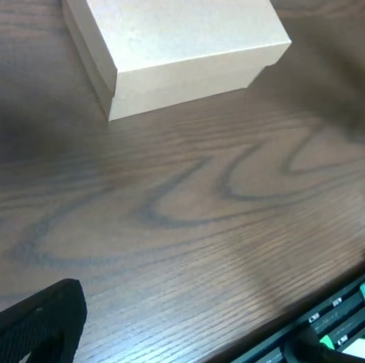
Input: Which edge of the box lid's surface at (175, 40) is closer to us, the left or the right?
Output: The left edge
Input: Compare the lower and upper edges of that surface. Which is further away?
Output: The upper edge
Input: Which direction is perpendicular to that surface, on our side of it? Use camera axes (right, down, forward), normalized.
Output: x=0.27, y=-0.28, z=-0.92
